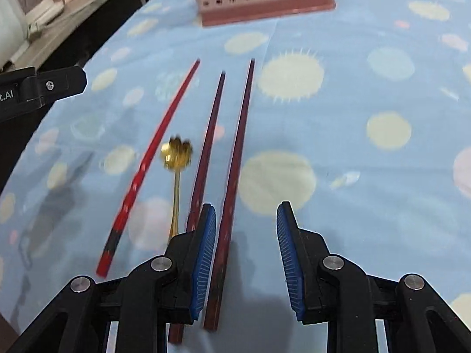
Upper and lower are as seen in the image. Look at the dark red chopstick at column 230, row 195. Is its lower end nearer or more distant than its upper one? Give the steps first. Ends: lower column 210, row 330; upper column 253, row 59
Axis, upper to lower (right, down, forward): [-0.14, 0.86, -0.49]
Result: nearer
